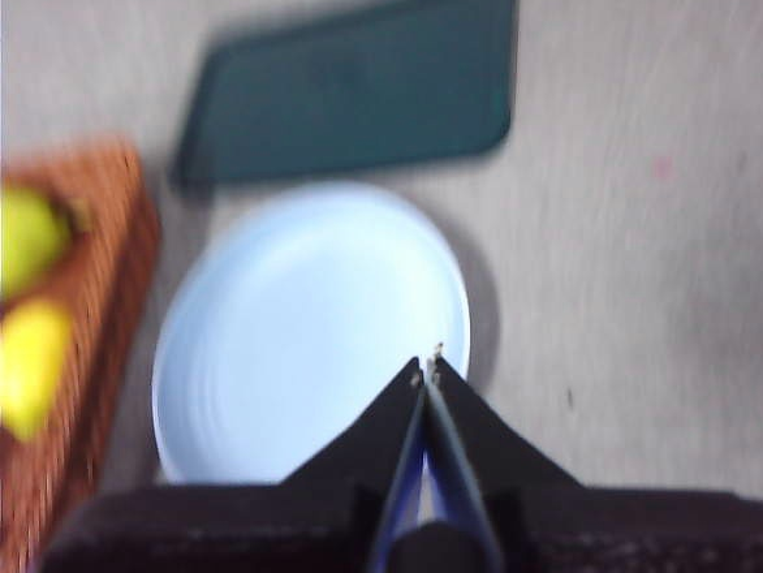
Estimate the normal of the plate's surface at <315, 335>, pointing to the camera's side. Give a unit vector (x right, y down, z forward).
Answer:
[-0.42, -0.34, -0.84]
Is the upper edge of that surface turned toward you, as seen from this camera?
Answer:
No
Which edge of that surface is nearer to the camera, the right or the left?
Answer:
The right edge
